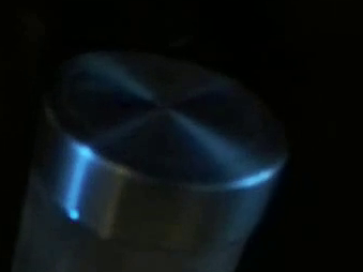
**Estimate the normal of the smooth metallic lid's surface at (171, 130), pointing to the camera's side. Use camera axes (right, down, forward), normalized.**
x=0.26, y=-0.78, z=-0.57

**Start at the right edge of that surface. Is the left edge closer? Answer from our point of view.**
yes

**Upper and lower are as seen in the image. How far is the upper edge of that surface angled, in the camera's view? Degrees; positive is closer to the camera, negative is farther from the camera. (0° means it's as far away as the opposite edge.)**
-54

